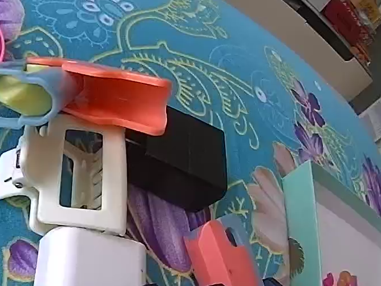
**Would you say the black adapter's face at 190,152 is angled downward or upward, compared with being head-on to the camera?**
Upward

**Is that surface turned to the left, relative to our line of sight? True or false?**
False

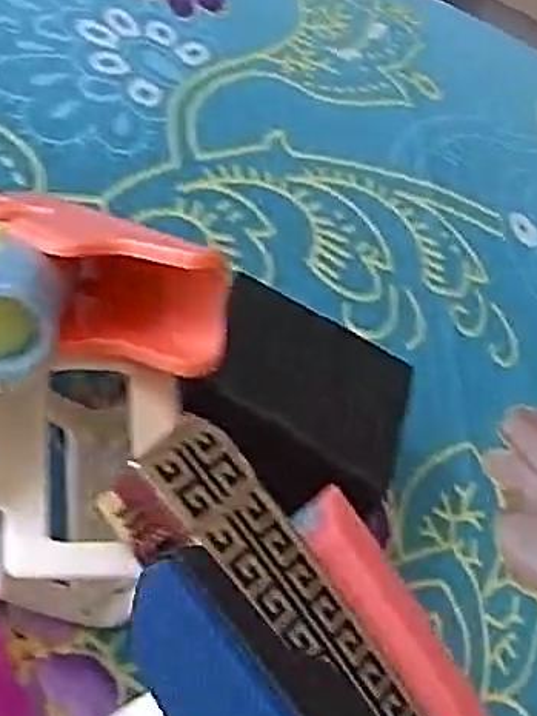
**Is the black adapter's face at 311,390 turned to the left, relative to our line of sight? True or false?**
False

